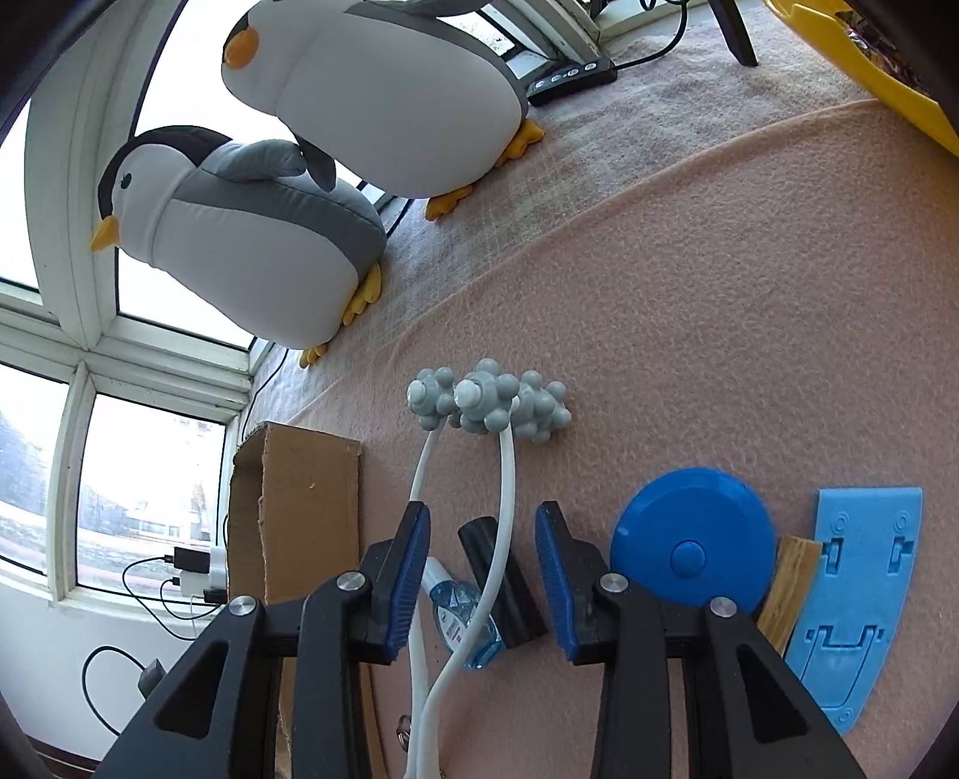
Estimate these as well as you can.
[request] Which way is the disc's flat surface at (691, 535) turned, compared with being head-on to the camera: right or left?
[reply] left
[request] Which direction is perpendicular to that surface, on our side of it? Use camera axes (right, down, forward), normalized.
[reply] [-0.72, -0.28, -0.64]
